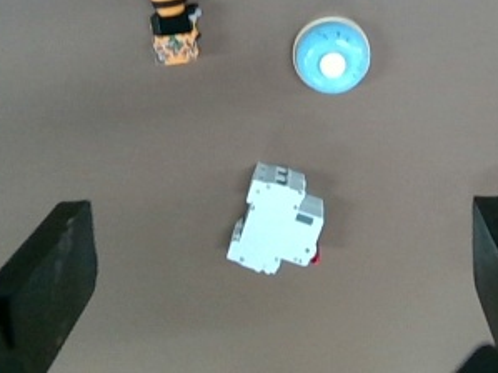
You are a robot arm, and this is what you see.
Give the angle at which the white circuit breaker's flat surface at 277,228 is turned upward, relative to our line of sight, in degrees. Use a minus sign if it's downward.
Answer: -28
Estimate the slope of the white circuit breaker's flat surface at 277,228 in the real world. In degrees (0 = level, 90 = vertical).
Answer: 1 degree
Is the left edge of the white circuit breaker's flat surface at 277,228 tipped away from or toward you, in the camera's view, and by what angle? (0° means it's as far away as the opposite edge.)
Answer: 3 degrees away
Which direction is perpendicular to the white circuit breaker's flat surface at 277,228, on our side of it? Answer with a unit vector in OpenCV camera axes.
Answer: (-0.09, 0.42, -0.90)
